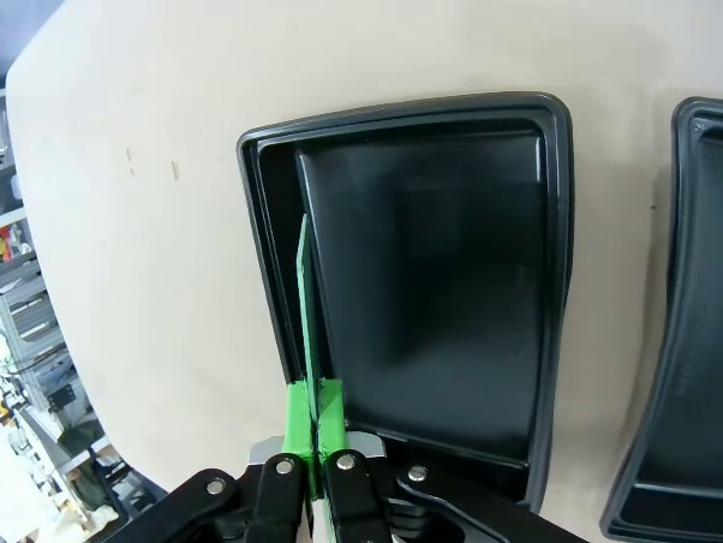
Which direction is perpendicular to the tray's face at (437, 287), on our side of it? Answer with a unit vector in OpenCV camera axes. (-0.49, 0.33, -0.80)
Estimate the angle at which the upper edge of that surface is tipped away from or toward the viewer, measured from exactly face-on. 23 degrees toward
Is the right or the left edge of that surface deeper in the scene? Left
